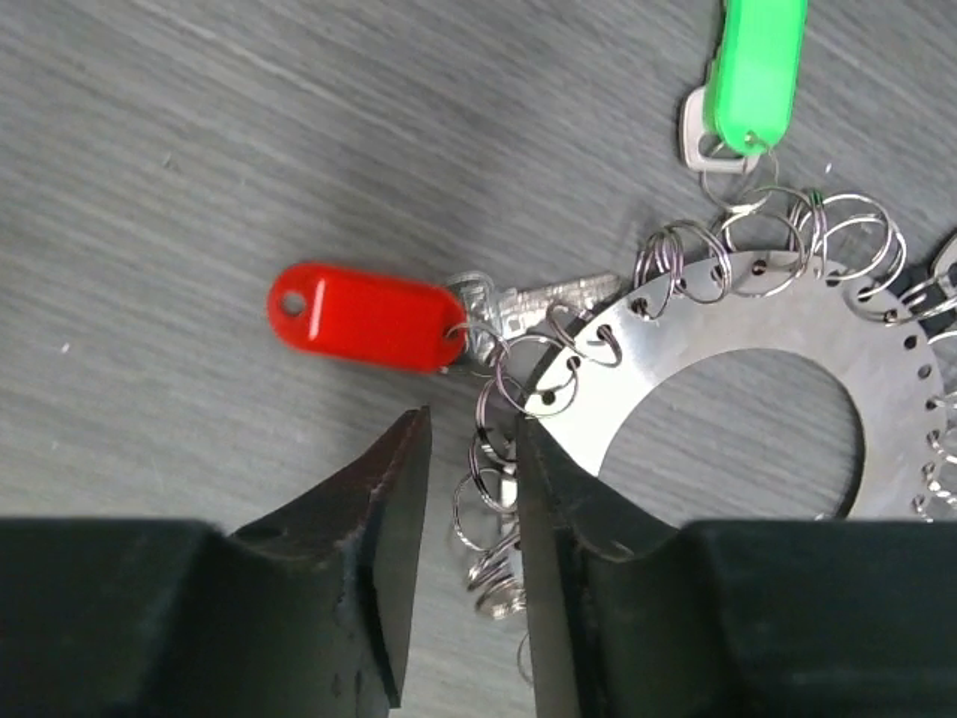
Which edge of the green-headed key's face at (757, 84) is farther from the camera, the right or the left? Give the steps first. Normal (right, down, forward): [0.18, 0.26, -0.95]
Result: Right
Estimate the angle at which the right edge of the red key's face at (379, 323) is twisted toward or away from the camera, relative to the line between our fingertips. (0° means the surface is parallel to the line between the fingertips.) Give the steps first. Normal (right, down, forward): [0.15, 0.22, -0.96]
Line between the fingertips: [1.00, 0.01, 0.00]
Result: Away by 9 degrees
